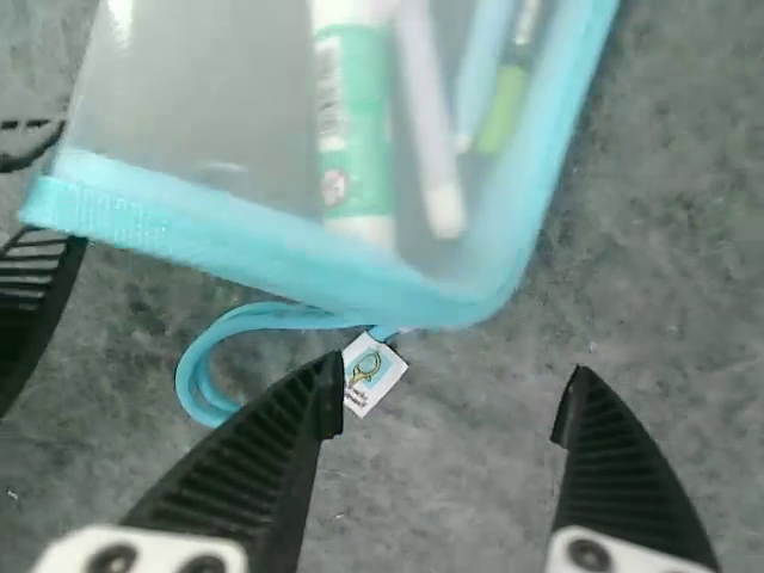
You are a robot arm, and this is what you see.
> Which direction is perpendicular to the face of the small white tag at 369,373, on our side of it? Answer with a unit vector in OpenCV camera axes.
(0.00, 0.28, -0.96)
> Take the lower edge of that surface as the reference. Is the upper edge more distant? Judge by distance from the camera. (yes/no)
No.
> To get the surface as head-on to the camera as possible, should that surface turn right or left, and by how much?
Turn it 1 deg right.
